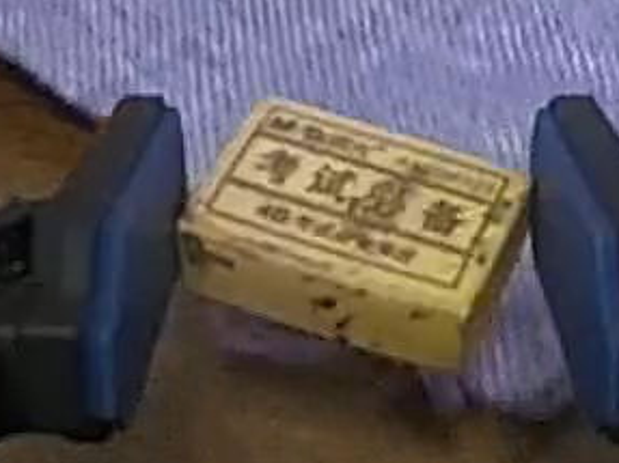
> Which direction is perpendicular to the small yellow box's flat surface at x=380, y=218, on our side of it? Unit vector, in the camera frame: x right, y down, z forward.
[-0.01, -0.64, -0.77]
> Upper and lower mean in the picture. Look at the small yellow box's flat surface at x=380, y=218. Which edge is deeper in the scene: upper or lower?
upper
